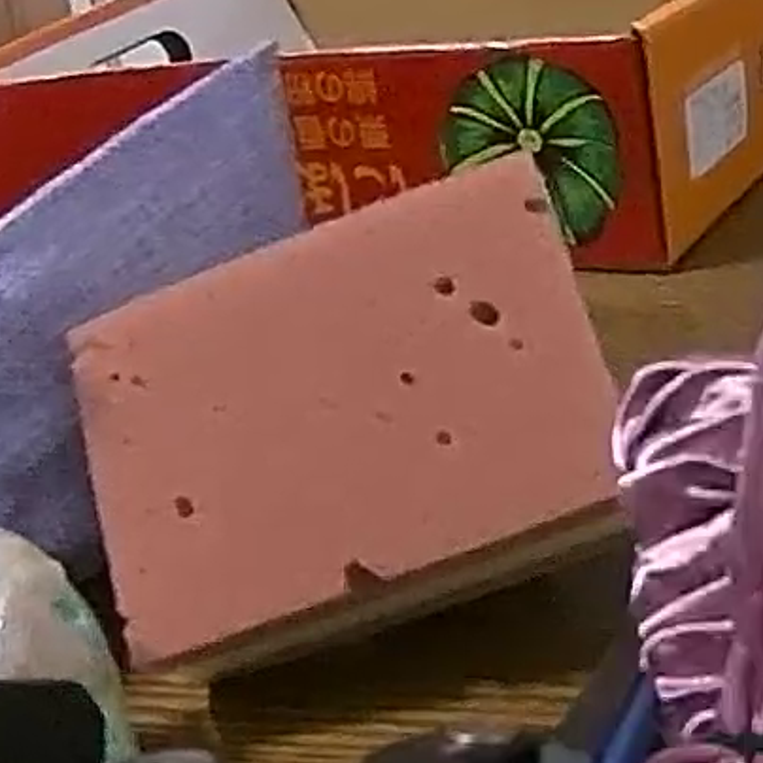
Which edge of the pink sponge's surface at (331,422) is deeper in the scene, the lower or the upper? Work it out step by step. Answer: Normal (right, down, forward): [-0.27, -0.34, -0.90]
Result: Upper.
